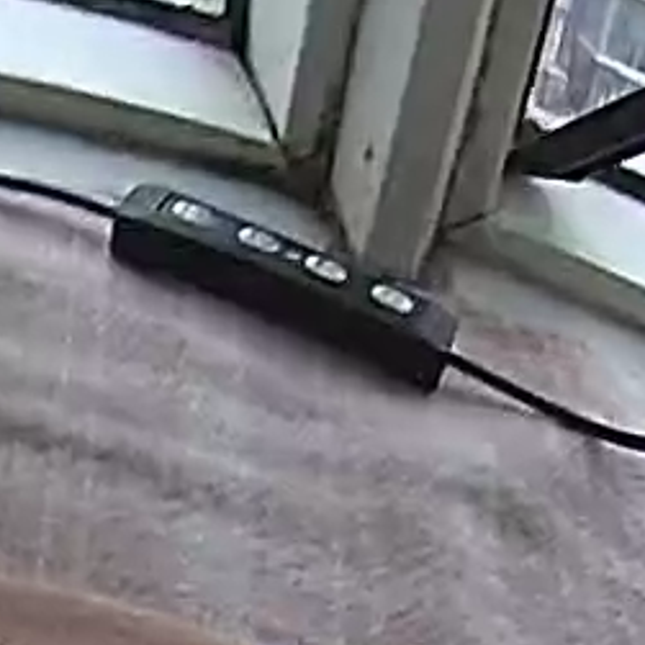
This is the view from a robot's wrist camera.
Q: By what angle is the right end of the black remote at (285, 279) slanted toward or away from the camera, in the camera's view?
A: 5 degrees toward the camera.
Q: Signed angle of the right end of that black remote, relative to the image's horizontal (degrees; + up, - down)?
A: -24
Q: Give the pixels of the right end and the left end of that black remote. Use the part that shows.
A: (450, 357) and (115, 211)
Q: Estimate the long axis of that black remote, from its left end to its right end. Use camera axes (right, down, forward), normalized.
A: x=0.93, y=0.36, z=-0.07
